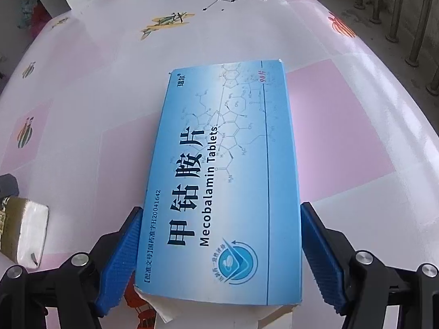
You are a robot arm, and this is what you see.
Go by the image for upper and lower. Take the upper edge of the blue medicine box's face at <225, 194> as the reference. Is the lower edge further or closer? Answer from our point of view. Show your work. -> Normal (right, down, forward): (-0.16, -0.47, -0.87)
Result: Closer.
